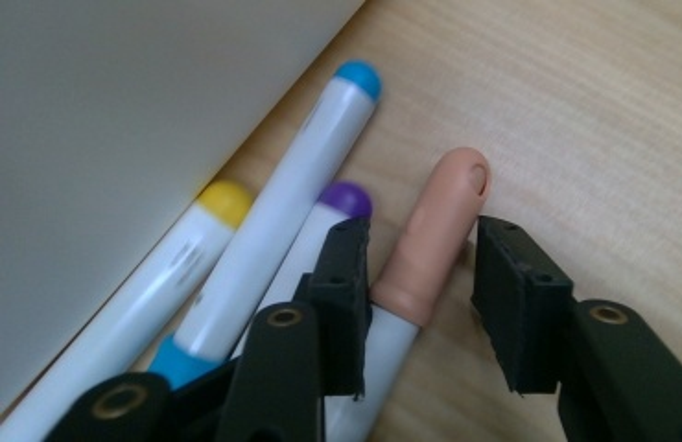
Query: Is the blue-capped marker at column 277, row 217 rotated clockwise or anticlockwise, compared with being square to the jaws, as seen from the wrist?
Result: Clockwise.
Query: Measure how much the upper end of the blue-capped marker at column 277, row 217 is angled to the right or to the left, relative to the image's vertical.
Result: To the right by 31°.
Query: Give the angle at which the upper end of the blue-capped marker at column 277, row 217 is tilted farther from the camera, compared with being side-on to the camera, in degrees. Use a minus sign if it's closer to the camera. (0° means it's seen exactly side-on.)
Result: 2
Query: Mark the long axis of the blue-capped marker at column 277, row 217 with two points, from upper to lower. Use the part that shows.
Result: column 369, row 64 and column 175, row 388
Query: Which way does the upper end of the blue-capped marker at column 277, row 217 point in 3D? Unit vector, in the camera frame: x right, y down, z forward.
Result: x=0.49, y=-0.87, z=0.09
